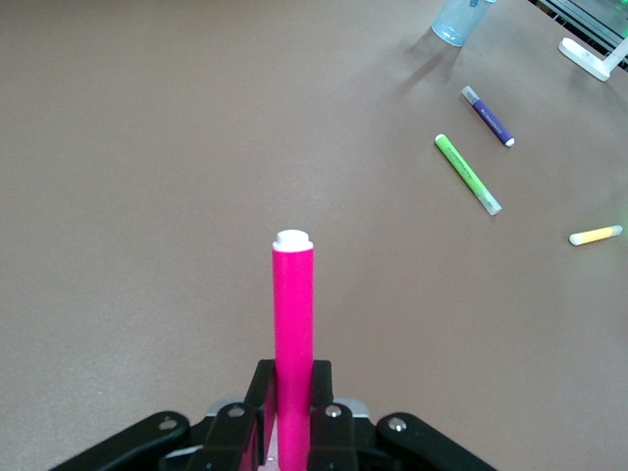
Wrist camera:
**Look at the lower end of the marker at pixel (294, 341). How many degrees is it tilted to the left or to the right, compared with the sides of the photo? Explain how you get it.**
Ends: lower (293, 470); upper (294, 230)
Result: 0°.

